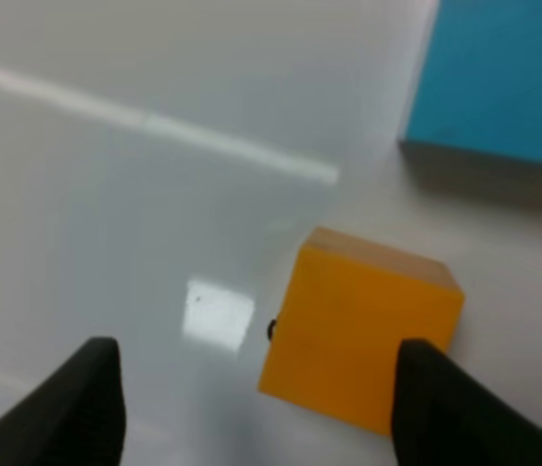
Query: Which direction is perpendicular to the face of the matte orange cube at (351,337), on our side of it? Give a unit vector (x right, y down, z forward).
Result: (-0.19, 0.11, -0.98)
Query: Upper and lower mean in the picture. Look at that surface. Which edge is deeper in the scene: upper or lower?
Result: the lower edge
